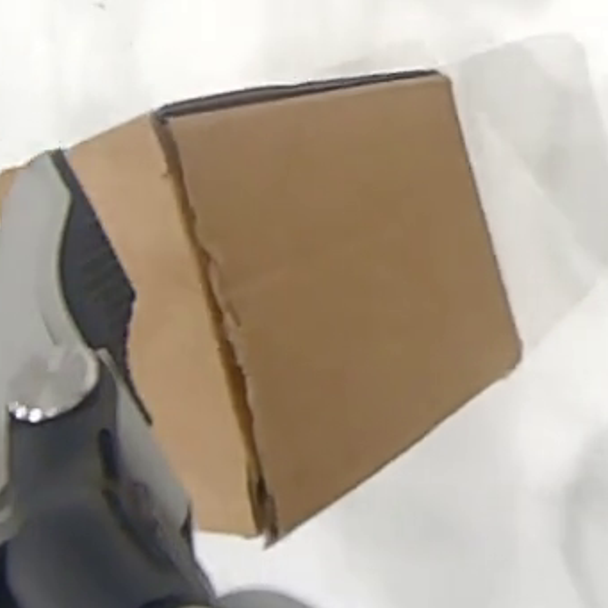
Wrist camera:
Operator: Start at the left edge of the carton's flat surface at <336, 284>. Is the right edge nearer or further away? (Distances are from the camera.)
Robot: Further away
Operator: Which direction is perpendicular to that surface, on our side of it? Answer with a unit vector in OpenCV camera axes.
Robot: (0.61, 0.04, -0.79)
